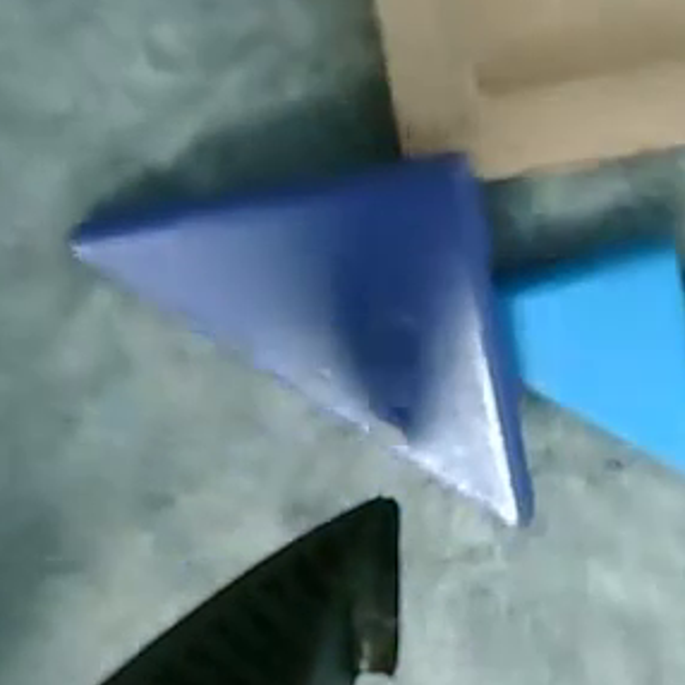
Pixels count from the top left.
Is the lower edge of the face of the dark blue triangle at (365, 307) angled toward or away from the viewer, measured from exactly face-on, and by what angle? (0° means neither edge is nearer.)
24° away
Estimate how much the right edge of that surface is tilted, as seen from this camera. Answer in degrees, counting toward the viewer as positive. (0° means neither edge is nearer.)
7
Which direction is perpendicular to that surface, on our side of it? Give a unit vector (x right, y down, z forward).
(-0.13, 0.43, -0.90)
